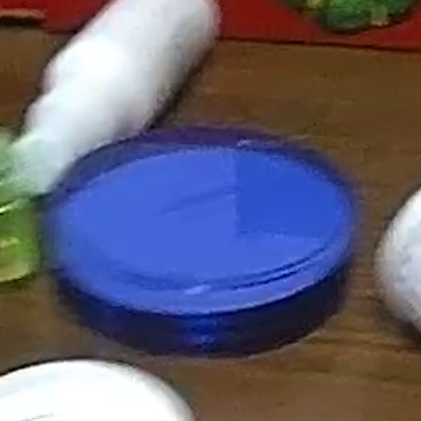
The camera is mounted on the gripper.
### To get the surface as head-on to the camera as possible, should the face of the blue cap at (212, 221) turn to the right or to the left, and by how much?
turn it 1° left

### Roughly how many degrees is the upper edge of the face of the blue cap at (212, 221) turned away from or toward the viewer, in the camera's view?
54° away

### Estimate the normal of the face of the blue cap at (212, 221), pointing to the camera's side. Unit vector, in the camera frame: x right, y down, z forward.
[0.01, -0.81, -0.58]

